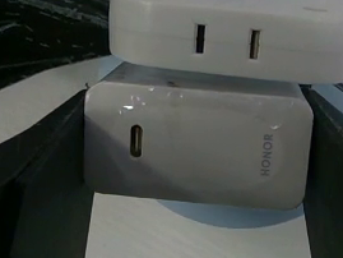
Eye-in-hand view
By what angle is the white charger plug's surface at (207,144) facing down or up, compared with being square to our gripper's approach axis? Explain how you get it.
Normal (right, down, forward): x=-0.14, y=0.30, z=-0.94
Fingers: x=0.04, y=-0.87, z=0.50
Result: 42° up

